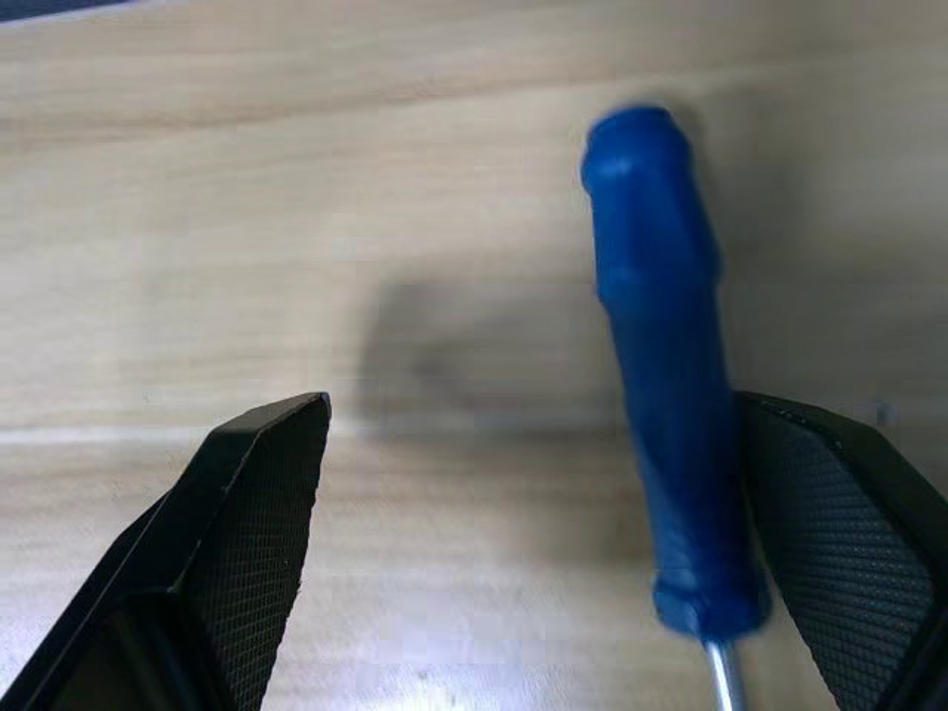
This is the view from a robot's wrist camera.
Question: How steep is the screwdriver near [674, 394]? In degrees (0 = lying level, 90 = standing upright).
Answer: 0 degrees

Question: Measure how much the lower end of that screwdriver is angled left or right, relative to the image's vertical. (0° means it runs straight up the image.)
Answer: Right by 10 degrees

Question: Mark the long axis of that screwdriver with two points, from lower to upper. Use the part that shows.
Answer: [727, 710] and [623, 109]

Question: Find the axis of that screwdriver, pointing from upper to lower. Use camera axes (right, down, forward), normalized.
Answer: (0.12, 0.98, -0.17)

